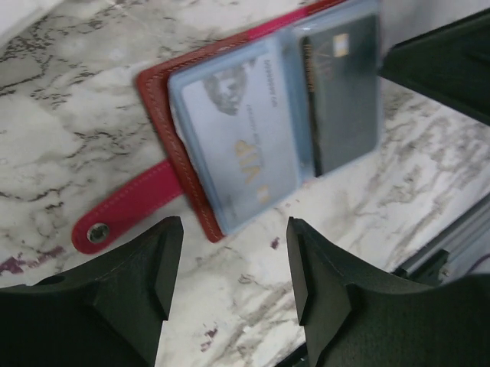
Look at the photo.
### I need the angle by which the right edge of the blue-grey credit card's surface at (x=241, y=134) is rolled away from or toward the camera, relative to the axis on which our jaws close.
Away by 32°

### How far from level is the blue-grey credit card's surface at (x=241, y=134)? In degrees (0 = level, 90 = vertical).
1°

